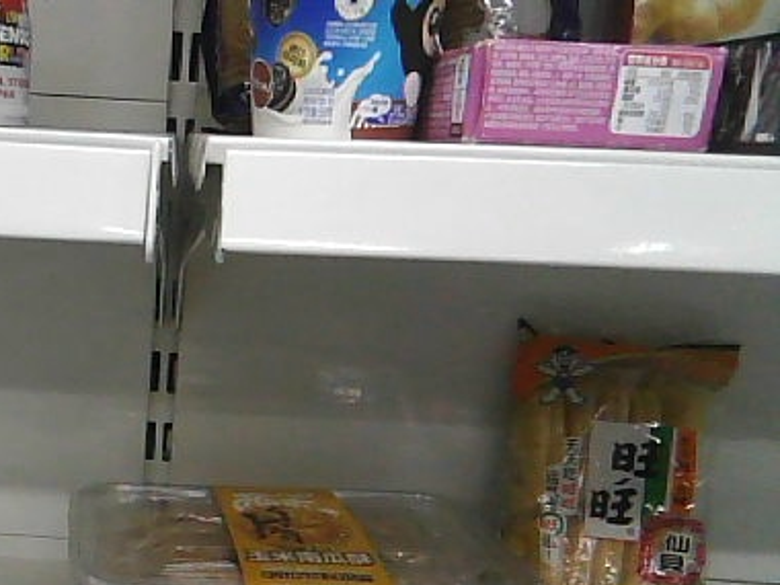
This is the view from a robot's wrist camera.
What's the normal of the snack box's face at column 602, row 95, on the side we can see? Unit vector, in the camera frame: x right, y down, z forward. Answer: [0.19, 0.15, -0.97]
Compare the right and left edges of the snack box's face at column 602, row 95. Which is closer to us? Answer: left
